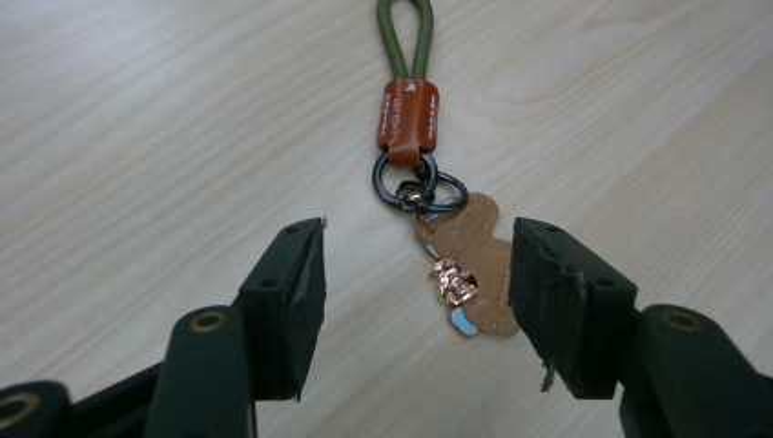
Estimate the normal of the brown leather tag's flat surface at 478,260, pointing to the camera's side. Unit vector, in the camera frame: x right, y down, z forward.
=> x=0.00, y=-0.25, z=-0.97
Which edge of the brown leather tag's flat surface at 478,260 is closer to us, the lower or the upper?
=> Lower
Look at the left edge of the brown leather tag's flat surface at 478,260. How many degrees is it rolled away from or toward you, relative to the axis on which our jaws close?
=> 0 degrees
